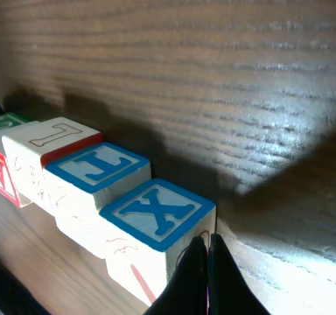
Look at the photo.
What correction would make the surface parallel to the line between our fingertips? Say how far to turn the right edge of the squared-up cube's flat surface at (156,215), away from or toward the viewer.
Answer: turn it toward the viewer by 4 degrees
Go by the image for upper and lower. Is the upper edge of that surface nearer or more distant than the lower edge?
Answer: more distant
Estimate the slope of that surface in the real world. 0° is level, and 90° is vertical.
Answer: 90 degrees
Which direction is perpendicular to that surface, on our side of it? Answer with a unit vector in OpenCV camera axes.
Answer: x=0.01, y=-0.87, z=-0.49
